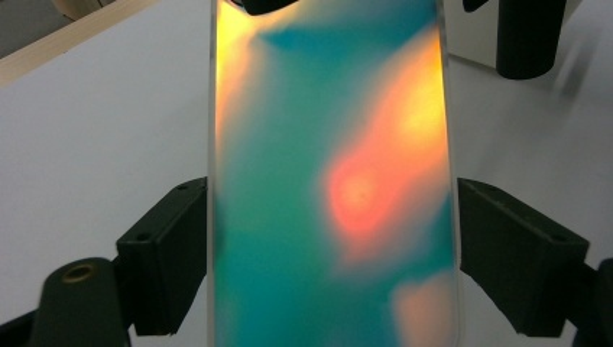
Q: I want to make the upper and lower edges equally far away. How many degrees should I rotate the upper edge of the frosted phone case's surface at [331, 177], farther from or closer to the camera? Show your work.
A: Normal (right, down, forward): (0.05, -0.06, -1.00)
Result: turn it closer to the camera by 3 degrees
